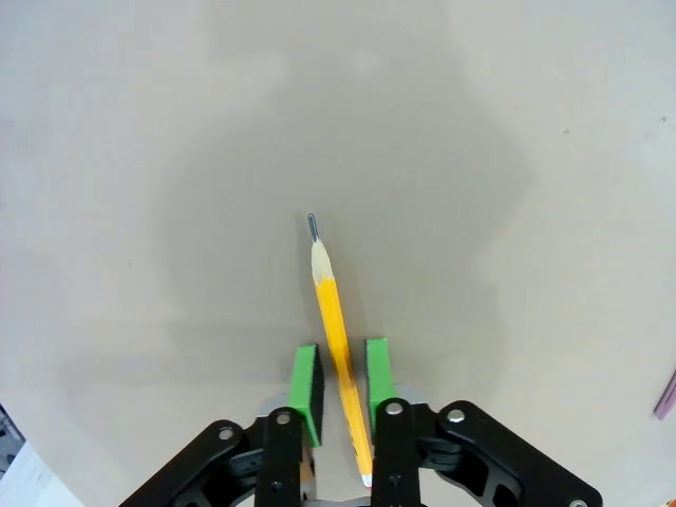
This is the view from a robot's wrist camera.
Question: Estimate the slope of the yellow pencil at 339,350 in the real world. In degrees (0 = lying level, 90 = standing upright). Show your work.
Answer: Ends: upper 310,214; lower 371,487
Axis, lower to upper (right, down, forward): x=-0.18, y=-0.91, z=-0.37
Up: x=-0.02, y=0.39, z=-0.92
Result: 1°

